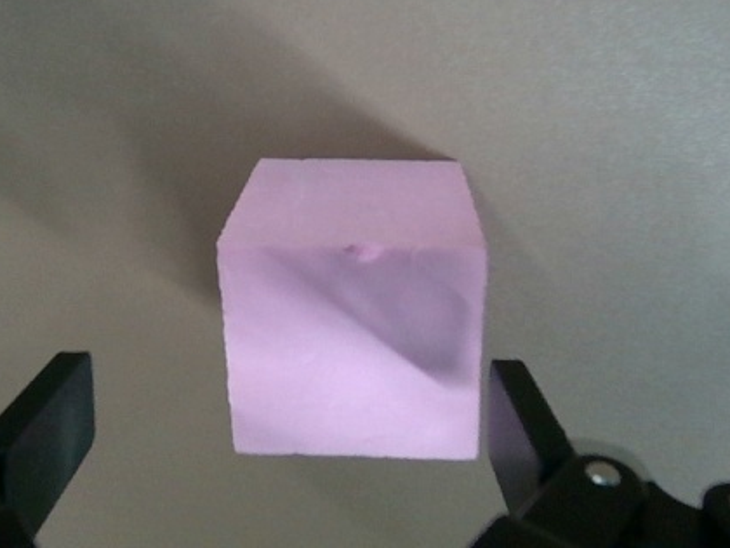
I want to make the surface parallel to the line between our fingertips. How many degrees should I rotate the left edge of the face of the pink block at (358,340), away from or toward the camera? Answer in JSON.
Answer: {"turn": "toward", "degrees": 3}
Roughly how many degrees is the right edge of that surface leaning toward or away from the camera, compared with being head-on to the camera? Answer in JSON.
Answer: {"direction": "toward", "degrees": 1}
